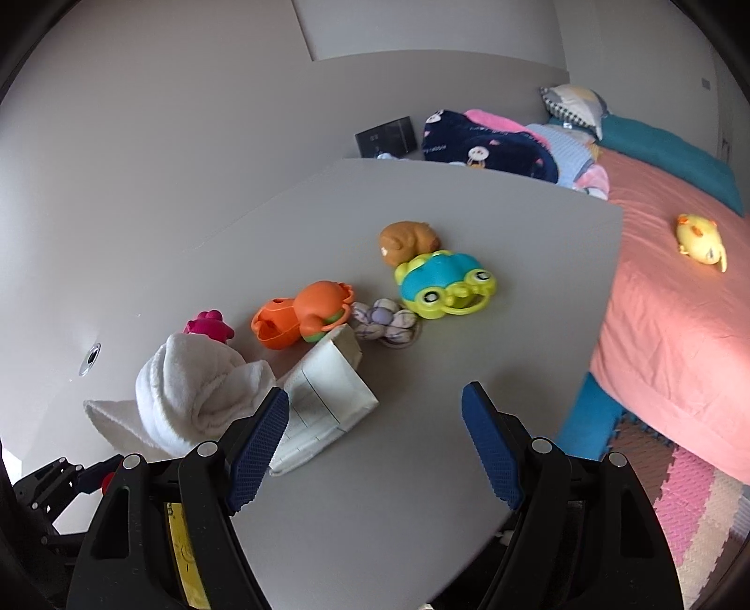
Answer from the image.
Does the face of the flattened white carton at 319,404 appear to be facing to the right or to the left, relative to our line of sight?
Left.
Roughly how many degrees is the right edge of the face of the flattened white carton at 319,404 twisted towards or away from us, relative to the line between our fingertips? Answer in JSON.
{"direction": "towards", "degrees": 11}
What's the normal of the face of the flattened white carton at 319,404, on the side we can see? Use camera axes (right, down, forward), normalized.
x=-0.19, y=-0.09, z=-0.98
